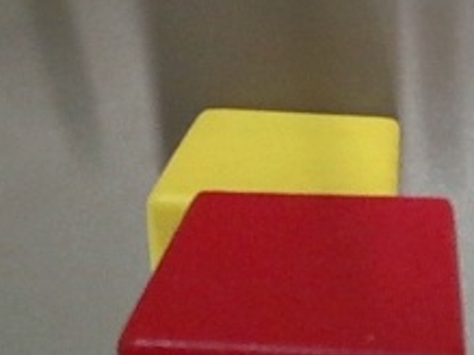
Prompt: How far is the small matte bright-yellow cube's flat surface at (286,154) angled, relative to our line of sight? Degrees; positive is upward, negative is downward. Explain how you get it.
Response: Normal (right, down, forward): [0.01, -0.89, -0.45]
Result: 65

